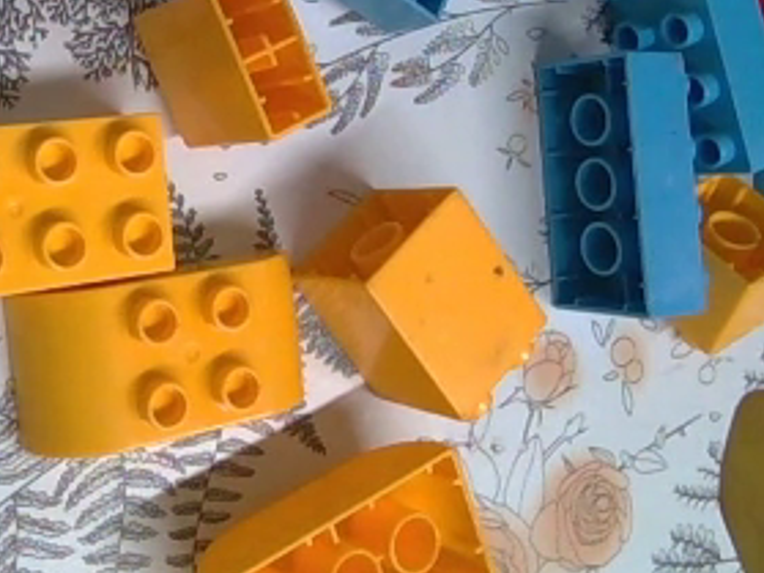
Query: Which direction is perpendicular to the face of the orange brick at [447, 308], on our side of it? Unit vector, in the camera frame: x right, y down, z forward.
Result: x=0.56, y=0.06, z=-0.83
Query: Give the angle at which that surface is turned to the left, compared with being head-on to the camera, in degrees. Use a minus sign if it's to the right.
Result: -37
